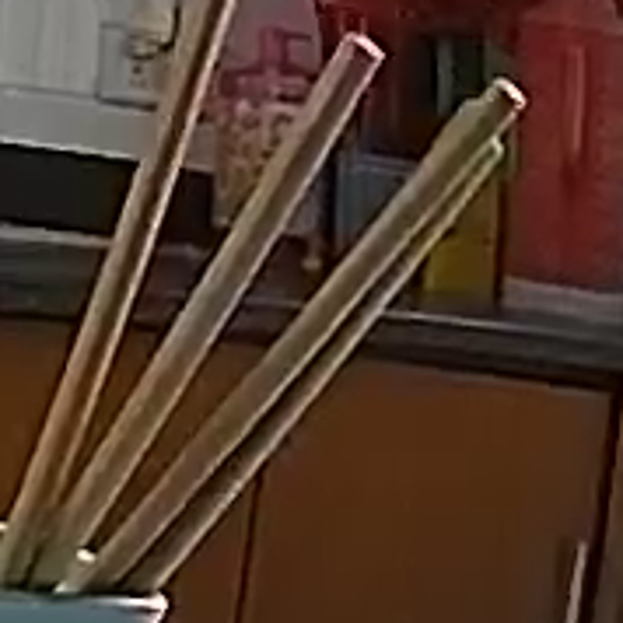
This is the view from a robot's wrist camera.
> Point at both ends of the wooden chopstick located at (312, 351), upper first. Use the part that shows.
(519, 88) and (95, 611)
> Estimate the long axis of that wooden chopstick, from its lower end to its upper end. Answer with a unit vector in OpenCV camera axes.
(0.64, -0.76, -0.12)
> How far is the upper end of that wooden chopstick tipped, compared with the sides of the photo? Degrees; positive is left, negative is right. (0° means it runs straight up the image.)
-39
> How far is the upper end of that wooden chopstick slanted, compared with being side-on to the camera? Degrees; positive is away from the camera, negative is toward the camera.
-8
